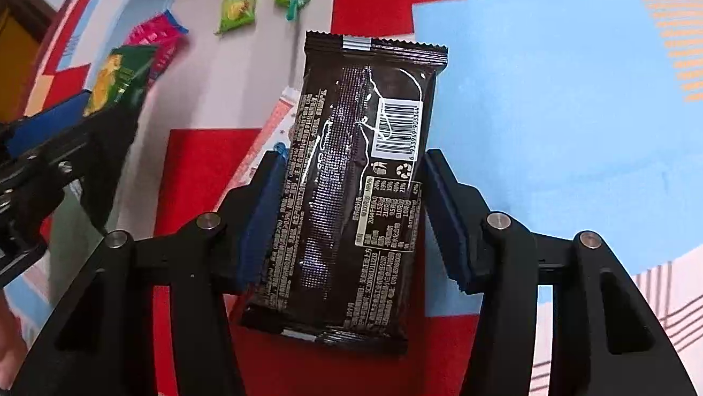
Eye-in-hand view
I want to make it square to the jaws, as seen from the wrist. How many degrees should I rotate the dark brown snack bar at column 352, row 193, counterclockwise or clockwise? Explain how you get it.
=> Ends: upper column 377, row 35; lower column 324, row 348
Axis, lower to upper (right, down, forward): [0.16, -0.99, 0.04]
Fingers: [0.00, -0.61, 0.80]
Result: turn it 12° counterclockwise
